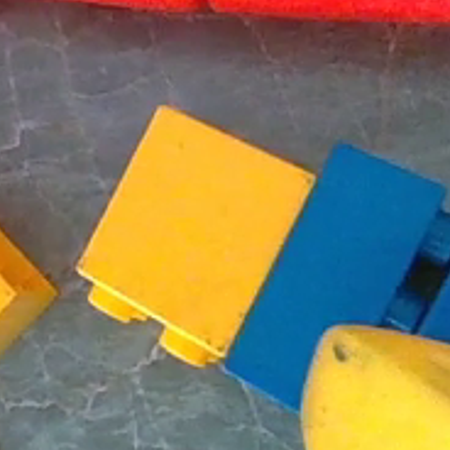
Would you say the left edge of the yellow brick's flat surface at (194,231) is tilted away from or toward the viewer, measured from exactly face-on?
Away from the viewer.
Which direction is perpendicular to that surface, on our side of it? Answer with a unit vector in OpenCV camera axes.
(-0.12, -0.05, -0.99)
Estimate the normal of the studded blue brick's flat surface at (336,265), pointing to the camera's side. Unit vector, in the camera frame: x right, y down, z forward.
(-0.13, -0.05, -0.99)
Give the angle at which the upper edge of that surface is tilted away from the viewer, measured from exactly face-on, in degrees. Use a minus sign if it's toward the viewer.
1
